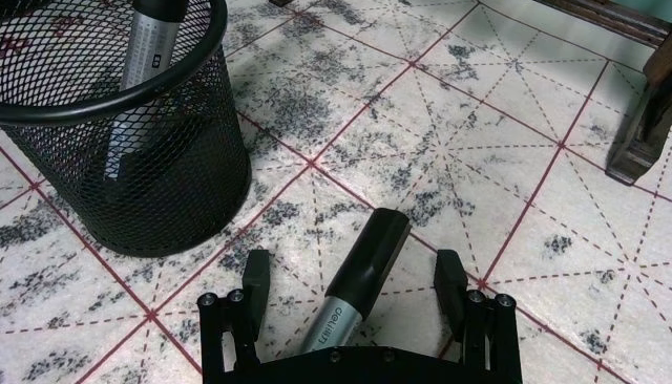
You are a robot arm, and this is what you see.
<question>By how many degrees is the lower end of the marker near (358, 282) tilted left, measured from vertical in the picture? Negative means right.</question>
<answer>29</answer>
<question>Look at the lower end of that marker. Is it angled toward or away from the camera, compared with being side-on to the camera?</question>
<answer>Toward</answer>
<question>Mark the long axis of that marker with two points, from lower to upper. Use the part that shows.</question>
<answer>(314, 361) and (398, 211)</answer>
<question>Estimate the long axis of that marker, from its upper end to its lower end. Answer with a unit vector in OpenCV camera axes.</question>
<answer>x=-0.51, y=0.76, z=-0.40</answer>
